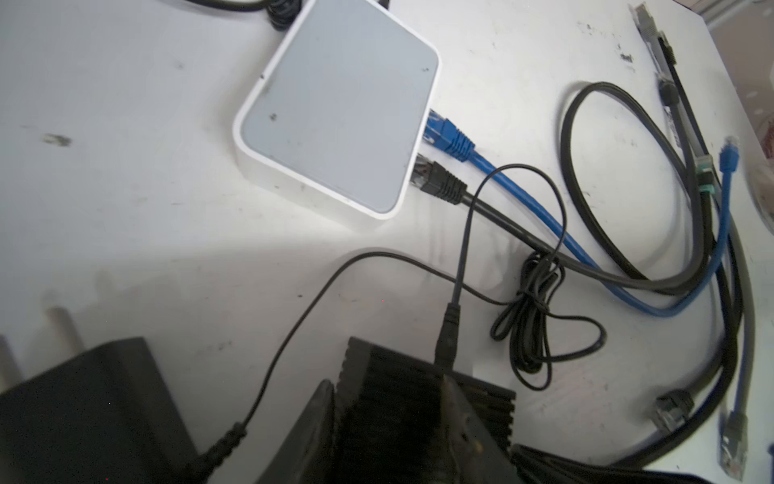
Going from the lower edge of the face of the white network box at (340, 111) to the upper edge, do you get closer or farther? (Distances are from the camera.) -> Farther.
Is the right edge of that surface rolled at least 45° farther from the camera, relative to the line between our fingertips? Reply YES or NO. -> NO
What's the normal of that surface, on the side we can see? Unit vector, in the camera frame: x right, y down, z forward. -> (0.39, -0.21, -0.89)
